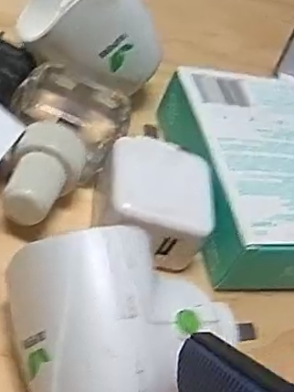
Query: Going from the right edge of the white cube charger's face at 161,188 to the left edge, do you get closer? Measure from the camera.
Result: Yep
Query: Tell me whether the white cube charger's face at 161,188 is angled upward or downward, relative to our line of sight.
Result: Up
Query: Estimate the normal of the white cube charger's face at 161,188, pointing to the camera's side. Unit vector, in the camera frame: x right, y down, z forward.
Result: (0.36, -0.59, -0.72)
